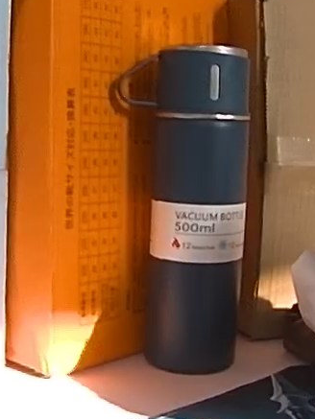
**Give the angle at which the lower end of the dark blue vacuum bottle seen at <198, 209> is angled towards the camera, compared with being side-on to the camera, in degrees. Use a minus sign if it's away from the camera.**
-7

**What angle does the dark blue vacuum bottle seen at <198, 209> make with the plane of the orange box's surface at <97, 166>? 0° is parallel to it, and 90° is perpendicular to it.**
3°.

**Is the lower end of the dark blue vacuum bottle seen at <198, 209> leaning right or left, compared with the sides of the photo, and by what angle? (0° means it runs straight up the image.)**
4° left.

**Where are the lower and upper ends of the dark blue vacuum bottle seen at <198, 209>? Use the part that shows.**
<186, 373> and <207, 44>

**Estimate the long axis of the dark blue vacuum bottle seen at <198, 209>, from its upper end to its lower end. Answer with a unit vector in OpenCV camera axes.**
x=-0.06, y=0.99, z=0.11

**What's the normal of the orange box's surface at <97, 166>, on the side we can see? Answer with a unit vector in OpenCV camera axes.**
x=0.75, y=0.06, z=-0.65

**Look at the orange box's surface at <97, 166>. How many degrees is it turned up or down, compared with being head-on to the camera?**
2° down.

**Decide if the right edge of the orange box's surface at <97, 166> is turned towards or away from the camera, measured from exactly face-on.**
Away from the camera.

